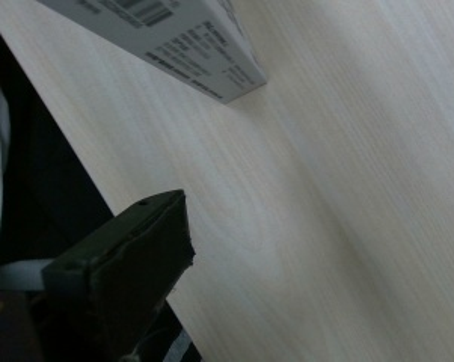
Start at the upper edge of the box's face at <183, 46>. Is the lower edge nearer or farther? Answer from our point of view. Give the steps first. Normal (right, down, forward): x=0.32, y=0.95, z=-0.08
Result: Farther.
